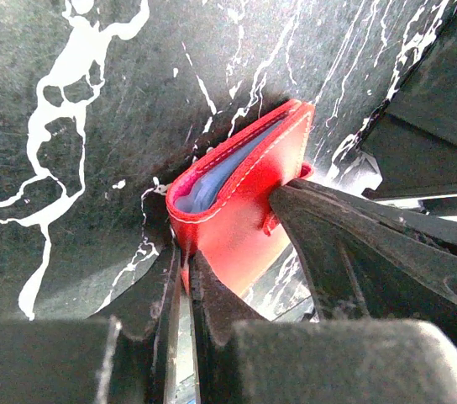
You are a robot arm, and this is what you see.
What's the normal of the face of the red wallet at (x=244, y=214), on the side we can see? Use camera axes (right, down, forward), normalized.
(0.76, 0.48, -0.44)
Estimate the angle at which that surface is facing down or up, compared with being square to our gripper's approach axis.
up by 7 deg
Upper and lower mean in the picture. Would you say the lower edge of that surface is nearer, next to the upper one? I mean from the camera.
no
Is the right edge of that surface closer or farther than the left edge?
farther
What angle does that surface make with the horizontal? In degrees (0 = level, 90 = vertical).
7 deg
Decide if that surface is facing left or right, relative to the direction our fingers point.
right
